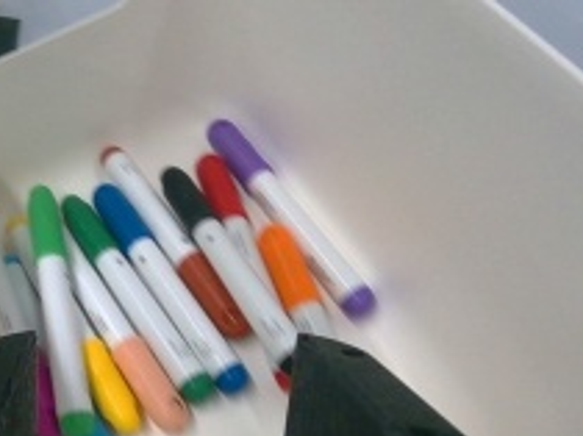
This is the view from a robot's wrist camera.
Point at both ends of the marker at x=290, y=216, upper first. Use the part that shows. x=212, y=123 and x=368, y=312
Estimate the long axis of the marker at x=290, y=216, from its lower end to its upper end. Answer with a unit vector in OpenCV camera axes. (-0.57, -0.70, 0.42)
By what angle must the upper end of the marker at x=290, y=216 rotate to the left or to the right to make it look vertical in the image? turn it 39° right
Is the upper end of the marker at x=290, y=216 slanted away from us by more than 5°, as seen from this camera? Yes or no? yes
